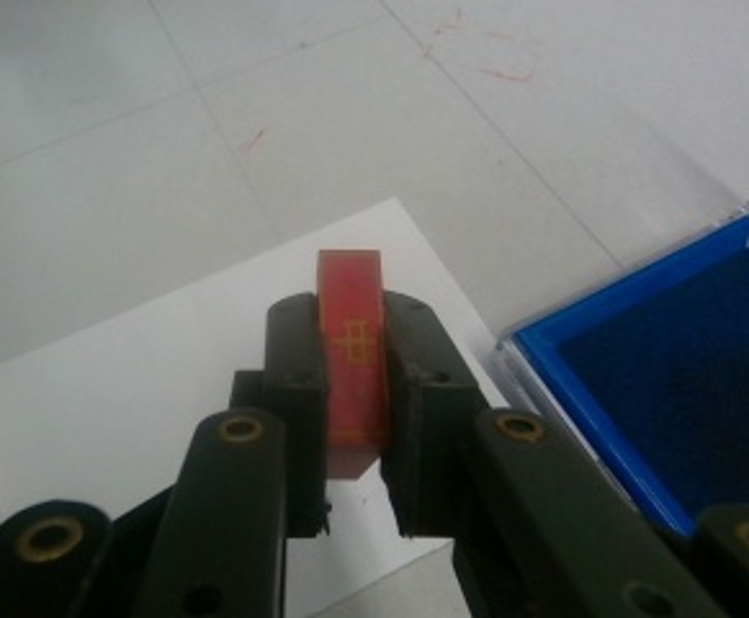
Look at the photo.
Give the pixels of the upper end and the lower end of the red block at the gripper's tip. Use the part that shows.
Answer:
x=349, y=250 and x=362, y=477
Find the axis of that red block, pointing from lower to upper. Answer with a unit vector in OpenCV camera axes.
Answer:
(-0.07, -0.89, 0.44)
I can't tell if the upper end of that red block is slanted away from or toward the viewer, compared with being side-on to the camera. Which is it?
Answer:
Away from the viewer.
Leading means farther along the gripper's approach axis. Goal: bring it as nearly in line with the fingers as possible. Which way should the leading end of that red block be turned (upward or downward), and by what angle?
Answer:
Turn it downward by 45°.
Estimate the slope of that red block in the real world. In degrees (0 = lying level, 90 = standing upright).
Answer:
2°.
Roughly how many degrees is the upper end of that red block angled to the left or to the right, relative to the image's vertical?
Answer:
To the left by 3°.
